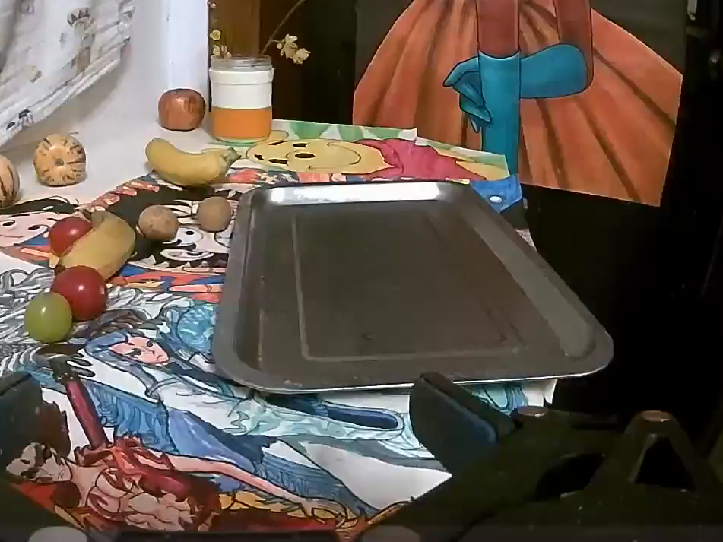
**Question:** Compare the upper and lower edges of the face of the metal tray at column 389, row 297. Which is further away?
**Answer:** upper

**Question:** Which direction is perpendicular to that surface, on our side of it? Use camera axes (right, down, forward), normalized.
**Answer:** (0.05, -0.90, -0.43)

